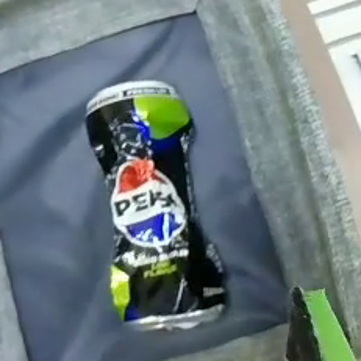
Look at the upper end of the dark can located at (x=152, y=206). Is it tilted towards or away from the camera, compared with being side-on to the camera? Away from the camera
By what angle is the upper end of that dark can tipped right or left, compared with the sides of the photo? 10° left
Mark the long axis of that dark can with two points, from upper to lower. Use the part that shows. (x=129, y=82) and (x=174, y=330)
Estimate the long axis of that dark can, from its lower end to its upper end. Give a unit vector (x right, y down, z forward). [-0.19, -0.96, 0.22]
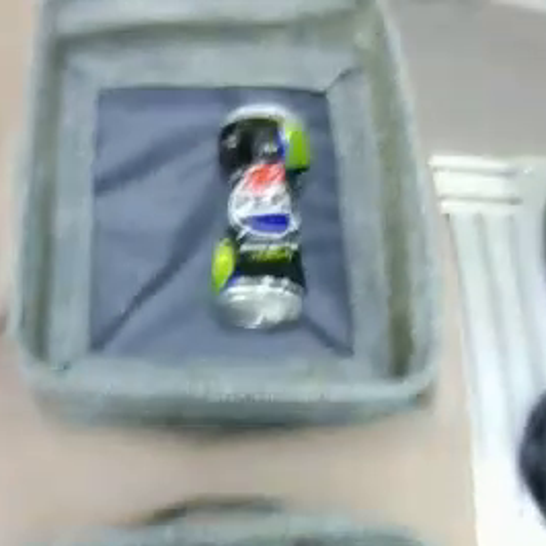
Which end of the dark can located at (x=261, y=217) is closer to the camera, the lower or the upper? The lower end
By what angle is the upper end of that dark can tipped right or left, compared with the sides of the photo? 1° right
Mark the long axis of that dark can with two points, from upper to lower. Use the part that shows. (x=262, y=105) and (x=258, y=329)
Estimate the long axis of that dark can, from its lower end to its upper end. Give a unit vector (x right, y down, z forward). [0.03, -0.89, 0.45]
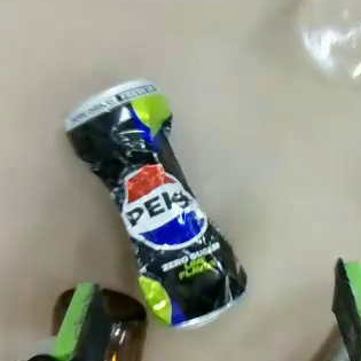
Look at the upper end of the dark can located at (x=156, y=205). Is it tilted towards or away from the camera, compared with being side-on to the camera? Towards the camera
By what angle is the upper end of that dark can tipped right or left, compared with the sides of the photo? 23° left
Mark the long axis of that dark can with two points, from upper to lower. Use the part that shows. (x=108, y=89) and (x=207, y=320)
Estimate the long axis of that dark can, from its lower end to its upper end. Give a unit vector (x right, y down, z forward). [-0.38, -0.92, -0.11]
